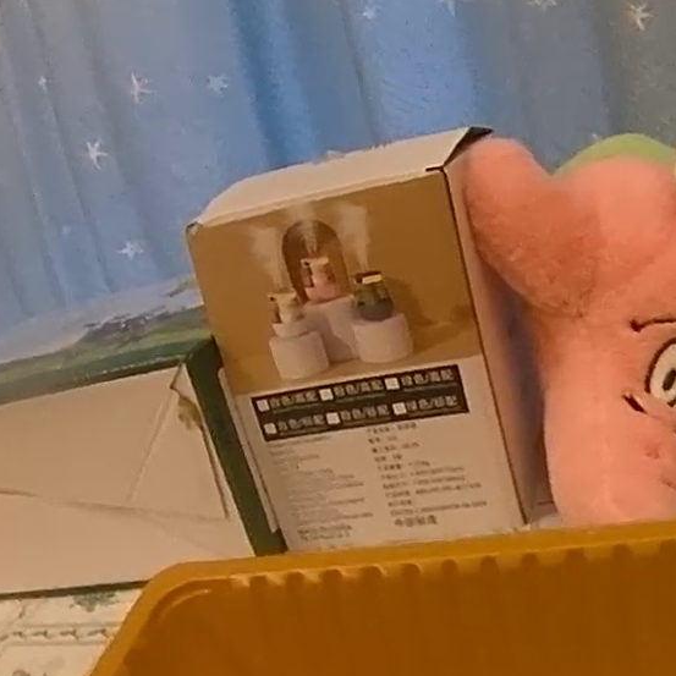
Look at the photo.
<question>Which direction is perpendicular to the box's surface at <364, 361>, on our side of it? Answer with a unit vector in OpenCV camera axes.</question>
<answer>x=-0.31, y=0.34, z=-0.89</answer>
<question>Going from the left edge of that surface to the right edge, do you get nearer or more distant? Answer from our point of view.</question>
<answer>Nearer.</answer>
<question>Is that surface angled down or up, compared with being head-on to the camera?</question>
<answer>Down.</answer>
